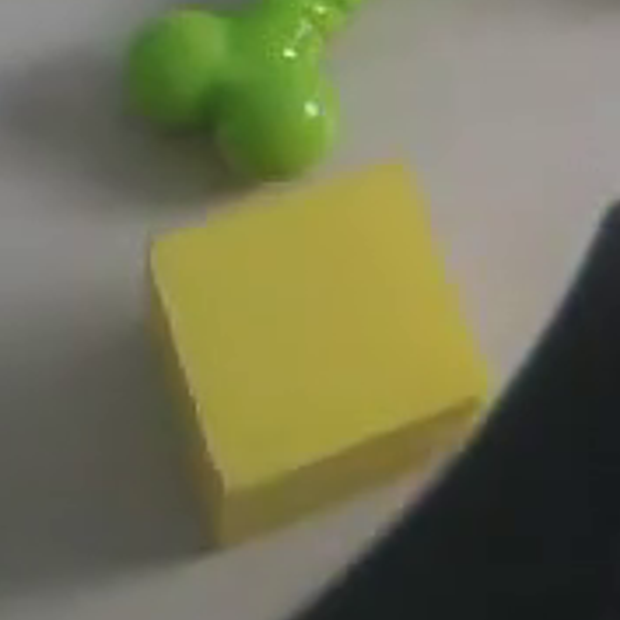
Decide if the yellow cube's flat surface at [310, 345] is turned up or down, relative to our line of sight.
up
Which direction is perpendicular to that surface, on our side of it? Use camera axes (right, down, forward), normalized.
[0.04, -0.31, -0.95]
